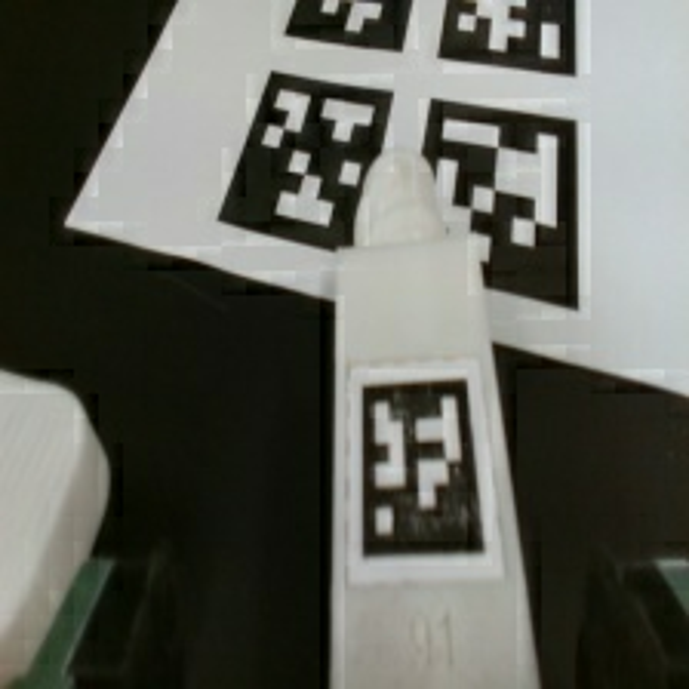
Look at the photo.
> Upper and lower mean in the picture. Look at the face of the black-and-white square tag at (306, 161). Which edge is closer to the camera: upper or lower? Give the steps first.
Normal (right, down, forward): [-0.08, -0.64, -0.76]
Result: the lower edge
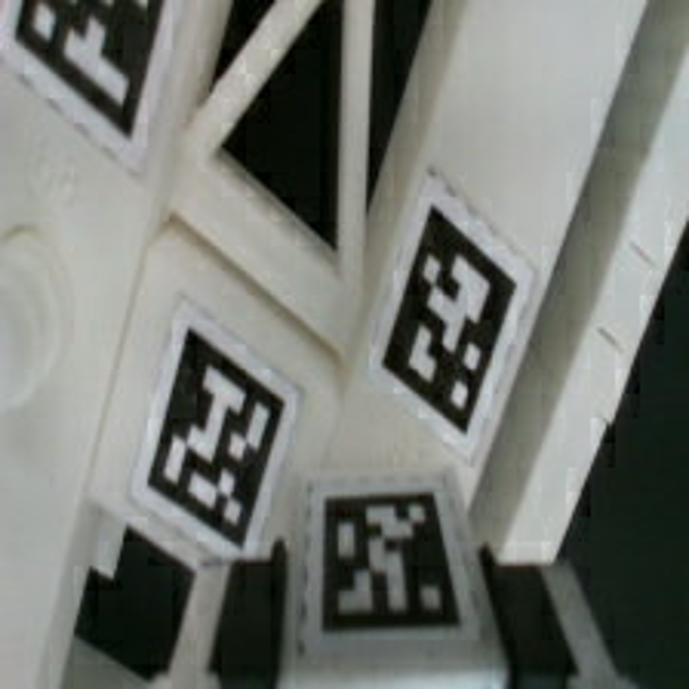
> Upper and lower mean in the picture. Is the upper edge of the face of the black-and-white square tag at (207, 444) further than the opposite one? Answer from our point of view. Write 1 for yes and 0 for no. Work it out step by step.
Normal (right, down, forward): [0.09, 0.29, -0.95]
Result: 0
